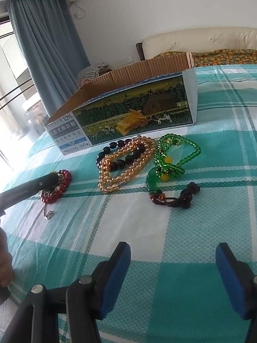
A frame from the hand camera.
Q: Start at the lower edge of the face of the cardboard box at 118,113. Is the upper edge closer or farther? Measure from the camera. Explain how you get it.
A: Normal (right, down, forward): [-0.22, 0.72, -0.66]
Result: Closer
